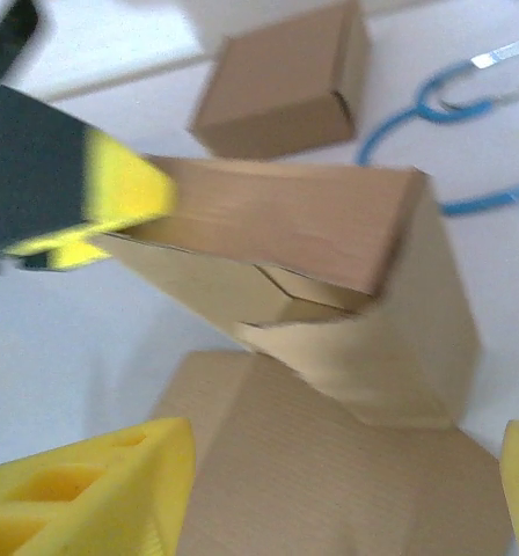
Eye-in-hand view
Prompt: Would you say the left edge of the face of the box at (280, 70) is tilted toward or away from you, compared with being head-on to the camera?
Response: away from me

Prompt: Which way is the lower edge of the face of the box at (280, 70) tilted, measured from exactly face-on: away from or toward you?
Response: toward me

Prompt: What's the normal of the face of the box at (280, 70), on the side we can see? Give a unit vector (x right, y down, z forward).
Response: x=-0.49, y=-0.50, z=-0.71

